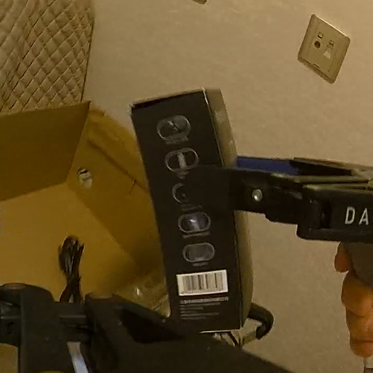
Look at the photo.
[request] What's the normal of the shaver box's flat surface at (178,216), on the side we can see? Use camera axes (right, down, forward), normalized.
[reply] [-0.11, 0.20, -0.97]
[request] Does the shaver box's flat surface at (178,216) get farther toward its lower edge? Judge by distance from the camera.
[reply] yes
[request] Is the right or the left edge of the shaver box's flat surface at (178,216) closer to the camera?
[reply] right
